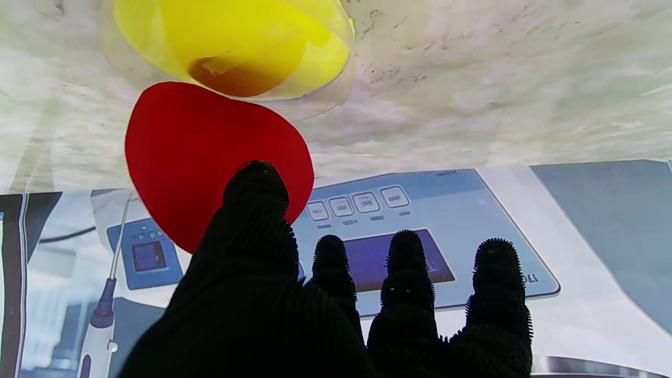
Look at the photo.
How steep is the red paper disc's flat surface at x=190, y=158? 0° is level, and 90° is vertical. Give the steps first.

Normal (right, down, forward): (0.51, -0.09, -0.85)
Up: (0.03, 0.98, -0.19)
Result: 85°.

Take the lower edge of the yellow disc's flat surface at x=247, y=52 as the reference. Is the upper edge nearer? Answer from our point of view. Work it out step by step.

Normal (right, down, forward): (0.02, 0.98, -0.18)
Result: Yes.

